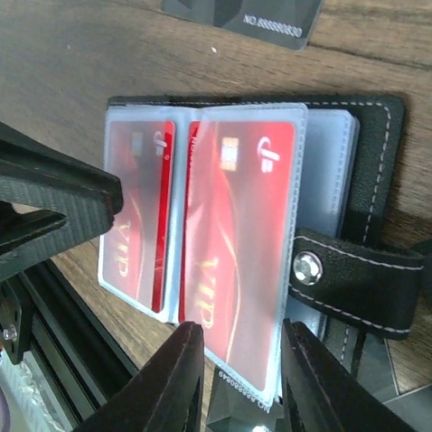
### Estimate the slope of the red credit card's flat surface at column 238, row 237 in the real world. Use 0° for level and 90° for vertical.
7°

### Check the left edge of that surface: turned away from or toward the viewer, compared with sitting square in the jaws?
Away

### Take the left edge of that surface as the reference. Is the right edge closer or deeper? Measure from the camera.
Closer

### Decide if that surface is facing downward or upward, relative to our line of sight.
Down

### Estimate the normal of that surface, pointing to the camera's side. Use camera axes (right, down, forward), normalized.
[-0.78, 0.07, -0.62]

